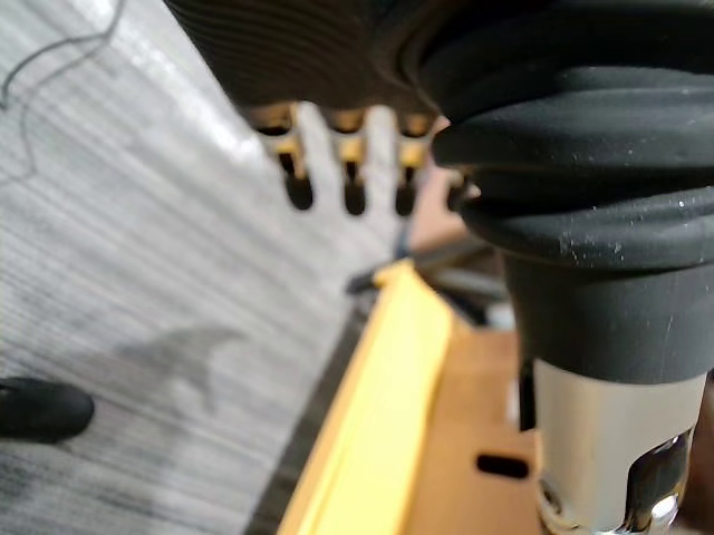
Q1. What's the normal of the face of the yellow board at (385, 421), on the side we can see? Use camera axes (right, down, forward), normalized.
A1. (0.55, -0.28, -0.79)

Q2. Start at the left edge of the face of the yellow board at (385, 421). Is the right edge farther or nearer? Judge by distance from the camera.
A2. farther

